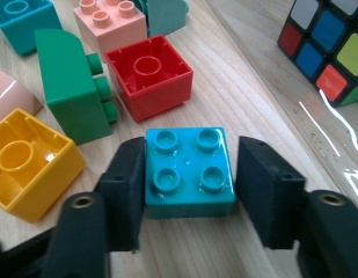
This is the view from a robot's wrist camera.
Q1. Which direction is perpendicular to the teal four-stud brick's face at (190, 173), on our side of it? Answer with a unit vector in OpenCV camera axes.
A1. x=0.00, y=-0.53, z=-0.84

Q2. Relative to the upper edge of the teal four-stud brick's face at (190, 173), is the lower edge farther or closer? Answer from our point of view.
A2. Closer.

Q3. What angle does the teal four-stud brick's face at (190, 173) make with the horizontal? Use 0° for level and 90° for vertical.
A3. 2 degrees.

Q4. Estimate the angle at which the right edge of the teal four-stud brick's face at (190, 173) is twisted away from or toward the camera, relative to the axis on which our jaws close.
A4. Toward the camera by 2 degrees.

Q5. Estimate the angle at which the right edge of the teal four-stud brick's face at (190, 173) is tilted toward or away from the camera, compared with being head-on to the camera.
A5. Away from the camera by 3 degrees.

